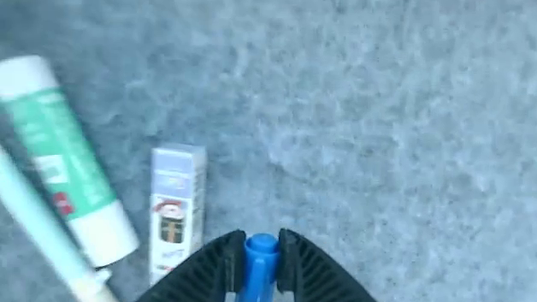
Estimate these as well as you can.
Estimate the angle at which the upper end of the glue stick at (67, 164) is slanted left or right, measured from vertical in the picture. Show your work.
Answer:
Ends: upper (12, 58); lower (116, 260)
Result: Left by 27 degrees.
